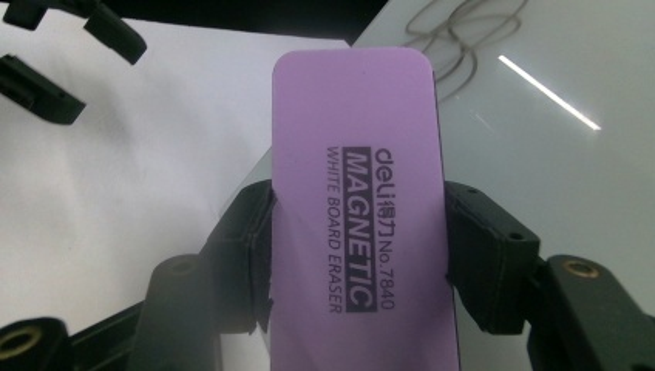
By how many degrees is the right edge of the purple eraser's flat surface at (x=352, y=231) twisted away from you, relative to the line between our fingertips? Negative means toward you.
-4
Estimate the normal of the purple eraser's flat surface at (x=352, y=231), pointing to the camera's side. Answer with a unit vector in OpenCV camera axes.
(-0.05, -0.17, -0.98)
